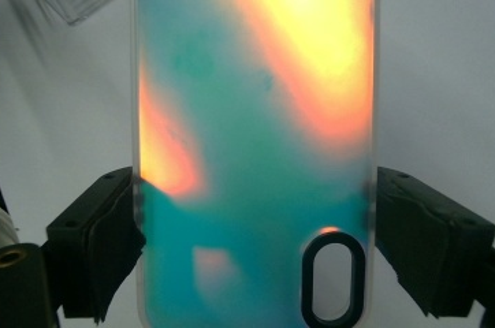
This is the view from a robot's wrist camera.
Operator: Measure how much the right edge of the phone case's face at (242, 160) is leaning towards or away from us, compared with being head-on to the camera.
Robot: away by 3 degrees
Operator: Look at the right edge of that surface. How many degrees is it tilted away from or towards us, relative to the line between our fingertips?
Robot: towards by 1 degree
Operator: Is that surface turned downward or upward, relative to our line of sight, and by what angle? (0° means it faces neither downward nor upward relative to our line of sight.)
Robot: down by 1 degree
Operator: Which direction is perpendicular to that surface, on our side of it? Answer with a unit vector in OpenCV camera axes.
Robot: [0.07, 0.03, -1.00]
